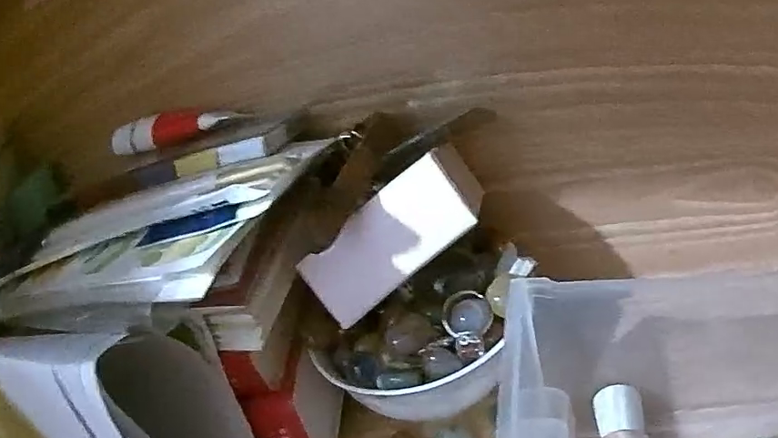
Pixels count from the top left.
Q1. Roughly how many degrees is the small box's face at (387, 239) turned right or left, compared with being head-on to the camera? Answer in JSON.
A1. {"direction": "left", "degrees": 10}

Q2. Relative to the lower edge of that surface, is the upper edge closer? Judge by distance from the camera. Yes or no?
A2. Yes.

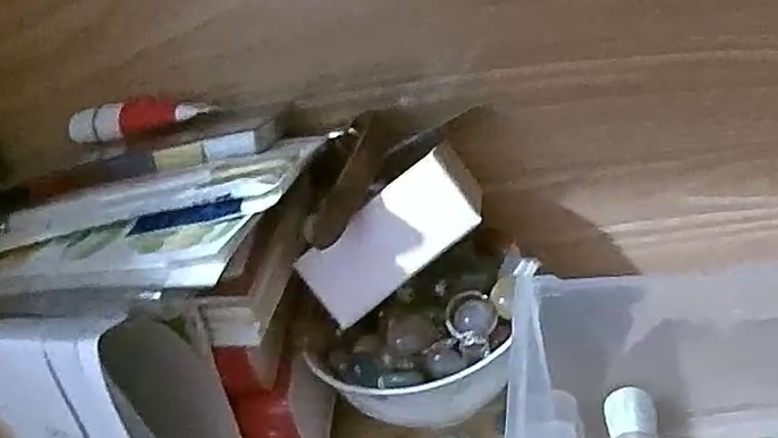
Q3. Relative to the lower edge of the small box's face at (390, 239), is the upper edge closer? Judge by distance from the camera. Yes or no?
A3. Yes.

